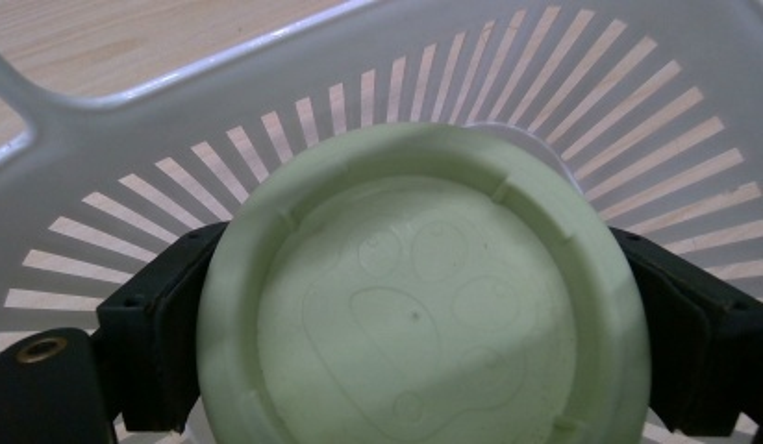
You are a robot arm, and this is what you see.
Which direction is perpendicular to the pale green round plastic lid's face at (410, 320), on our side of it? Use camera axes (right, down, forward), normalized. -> x=0.00, y=-0.29, z=-0.96
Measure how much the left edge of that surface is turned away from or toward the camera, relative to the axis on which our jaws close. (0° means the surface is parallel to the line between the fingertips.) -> Away by 1°.
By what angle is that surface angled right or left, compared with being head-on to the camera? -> Right by 4°.
